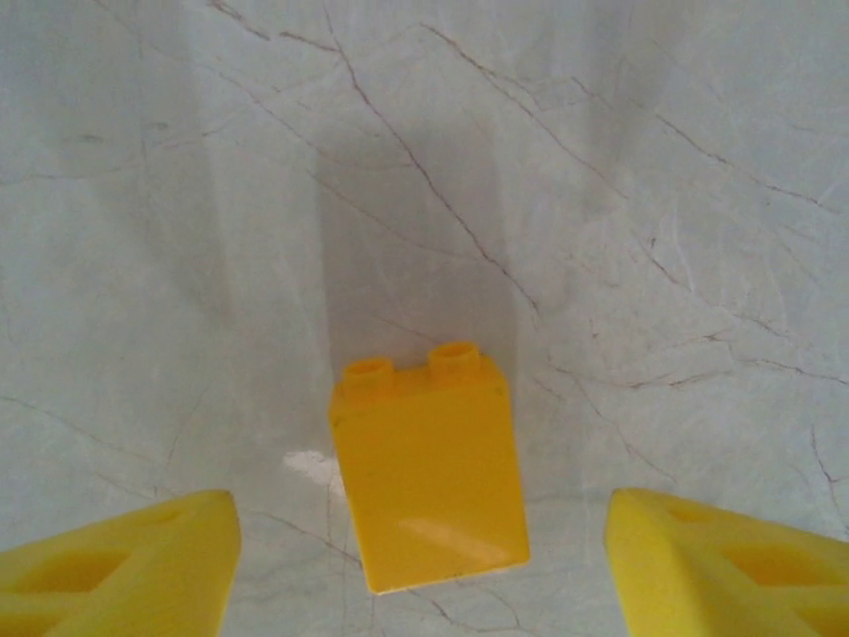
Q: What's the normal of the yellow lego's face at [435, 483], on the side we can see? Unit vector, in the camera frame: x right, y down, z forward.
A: [0.09, 0.21, -0.97]
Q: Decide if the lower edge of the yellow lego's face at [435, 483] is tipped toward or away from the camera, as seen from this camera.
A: away
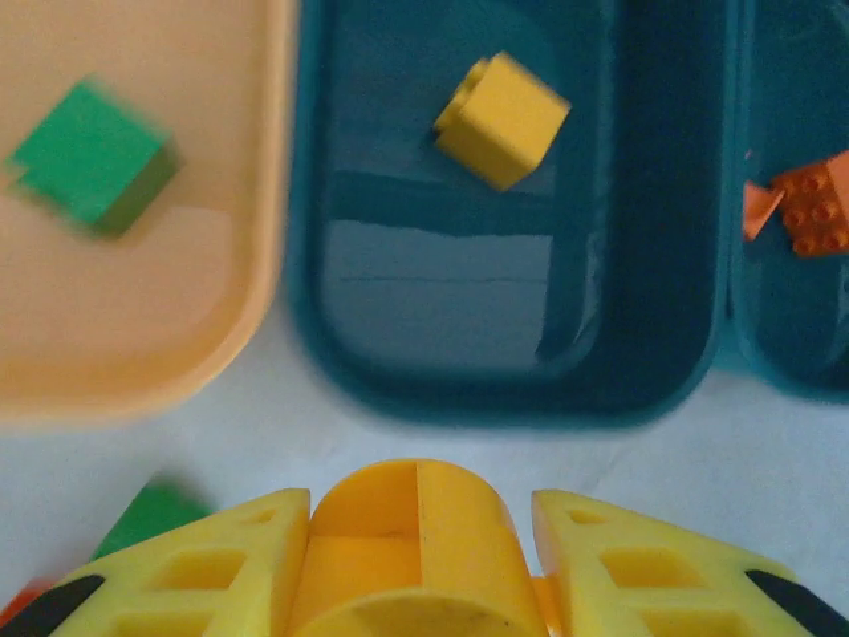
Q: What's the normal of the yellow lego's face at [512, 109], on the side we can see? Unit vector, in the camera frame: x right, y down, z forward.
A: [0.27, -0.04, -0.96]
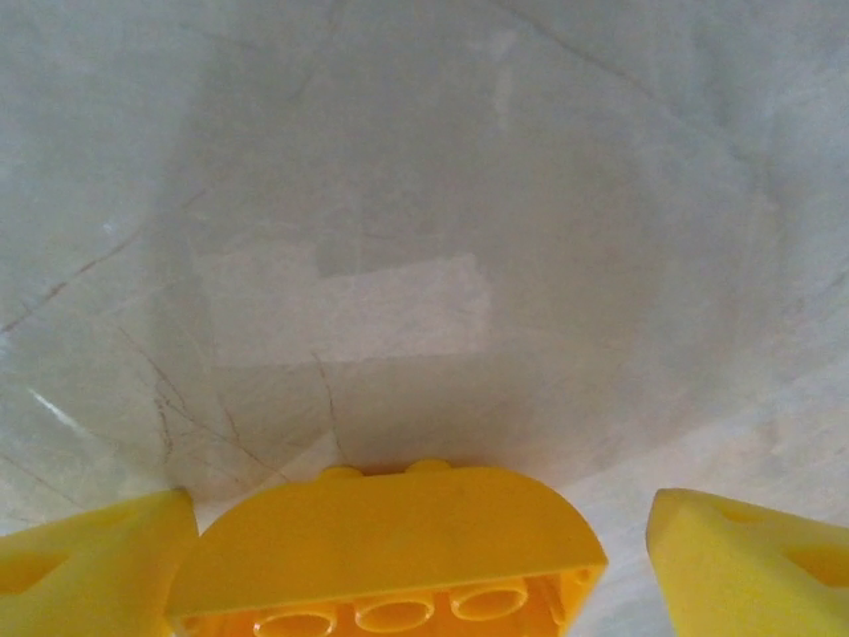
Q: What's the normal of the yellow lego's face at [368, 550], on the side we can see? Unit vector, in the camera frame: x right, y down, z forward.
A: [0.02, -0.80, -0.59]
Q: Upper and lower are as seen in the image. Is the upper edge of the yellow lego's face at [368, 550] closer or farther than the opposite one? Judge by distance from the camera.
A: farther
